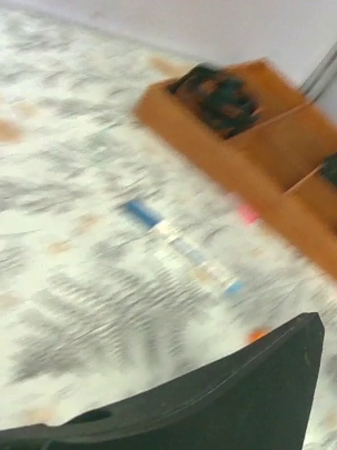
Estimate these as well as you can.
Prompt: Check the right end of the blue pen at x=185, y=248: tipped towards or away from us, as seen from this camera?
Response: towards

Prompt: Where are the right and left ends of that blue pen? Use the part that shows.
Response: x=236, y=292 and x=129, y=200

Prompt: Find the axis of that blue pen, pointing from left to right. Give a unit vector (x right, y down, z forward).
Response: [0.69, 0.69, -0.19]

